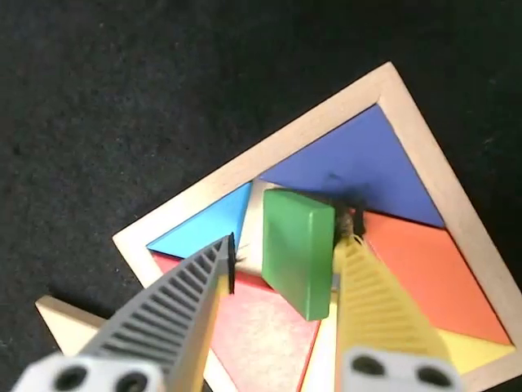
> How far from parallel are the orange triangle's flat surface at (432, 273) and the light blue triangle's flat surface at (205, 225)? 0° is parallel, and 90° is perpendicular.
1°
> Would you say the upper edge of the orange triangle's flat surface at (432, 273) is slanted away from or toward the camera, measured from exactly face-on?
toward
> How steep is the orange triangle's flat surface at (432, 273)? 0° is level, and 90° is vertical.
2°
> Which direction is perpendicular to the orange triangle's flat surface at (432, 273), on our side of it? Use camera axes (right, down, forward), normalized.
(-0.10, 0.20, -0.97)
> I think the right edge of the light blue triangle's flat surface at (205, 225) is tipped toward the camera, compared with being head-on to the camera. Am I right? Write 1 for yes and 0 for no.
1
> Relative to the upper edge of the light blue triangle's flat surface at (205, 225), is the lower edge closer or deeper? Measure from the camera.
deeper
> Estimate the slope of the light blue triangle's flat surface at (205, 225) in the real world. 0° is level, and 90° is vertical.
2°
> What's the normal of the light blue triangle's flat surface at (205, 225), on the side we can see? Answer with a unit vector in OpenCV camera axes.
(-0.11, 0.21, -0.97)
